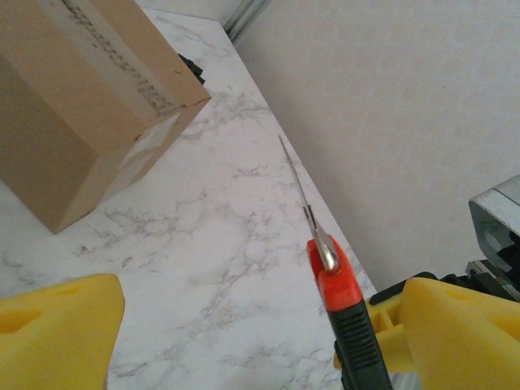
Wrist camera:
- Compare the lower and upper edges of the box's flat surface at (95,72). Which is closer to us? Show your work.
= Normal (right, down, forward): (0.62, -0.41, -0.67)
Result: The lower edge.
